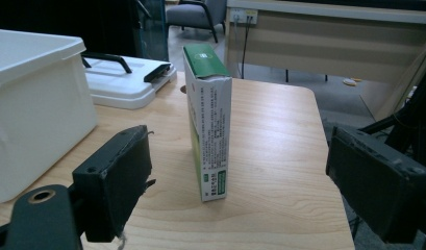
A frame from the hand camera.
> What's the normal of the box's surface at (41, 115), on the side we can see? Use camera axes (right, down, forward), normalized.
[0.97, 0.20, -0.11]
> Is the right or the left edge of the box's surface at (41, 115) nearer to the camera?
Left
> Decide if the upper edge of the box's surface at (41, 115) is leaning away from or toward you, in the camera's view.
Toward
